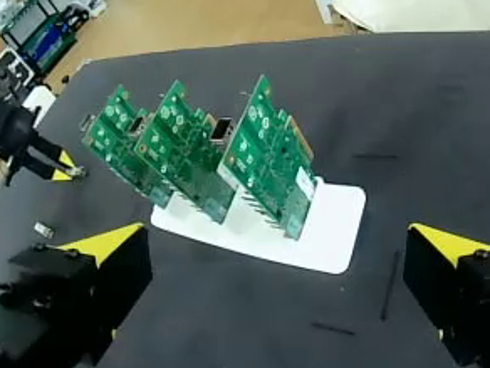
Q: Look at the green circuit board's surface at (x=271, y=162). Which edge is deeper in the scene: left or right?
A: right
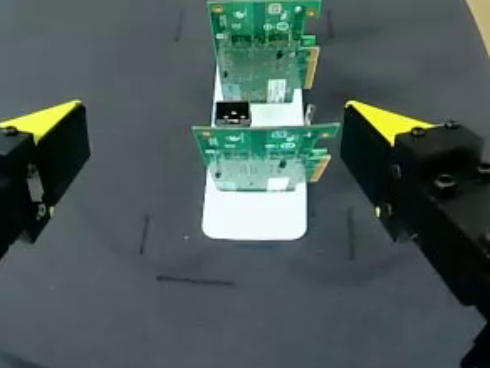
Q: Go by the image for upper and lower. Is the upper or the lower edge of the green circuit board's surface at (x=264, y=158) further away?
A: lower
